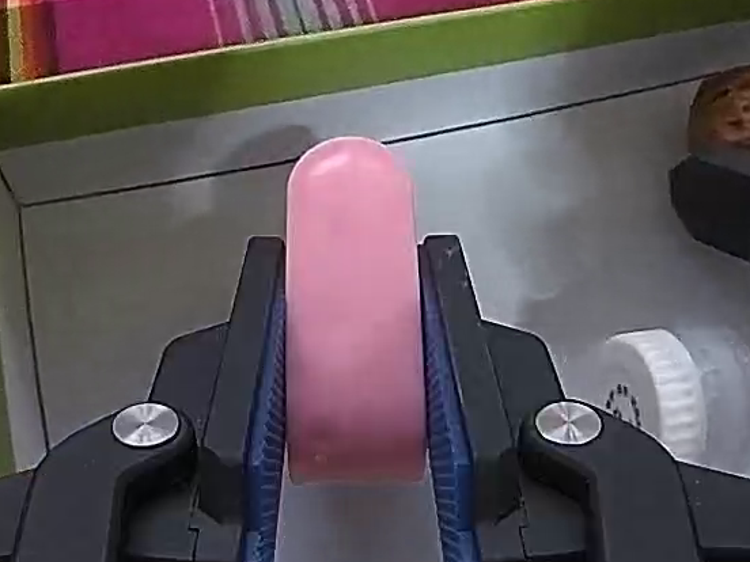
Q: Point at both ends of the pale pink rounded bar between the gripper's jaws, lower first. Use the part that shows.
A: (356, 483) and (351, 138)
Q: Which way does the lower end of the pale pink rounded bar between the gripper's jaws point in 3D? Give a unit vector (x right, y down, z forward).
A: [0.02, 0.99, -0.16]
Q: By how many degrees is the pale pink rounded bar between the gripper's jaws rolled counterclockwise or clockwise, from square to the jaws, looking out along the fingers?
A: Counterclockwise by 1°.
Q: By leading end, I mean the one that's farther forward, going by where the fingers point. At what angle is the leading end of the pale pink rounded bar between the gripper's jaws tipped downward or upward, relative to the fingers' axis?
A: Upward by 50°.
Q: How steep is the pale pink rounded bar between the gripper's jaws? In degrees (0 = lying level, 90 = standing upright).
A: 11°.
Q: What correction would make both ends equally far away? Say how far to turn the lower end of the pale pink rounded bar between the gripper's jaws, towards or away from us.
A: Turn it away from us by 7°.
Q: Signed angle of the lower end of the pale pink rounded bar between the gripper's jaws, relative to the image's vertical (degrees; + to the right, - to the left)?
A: 1
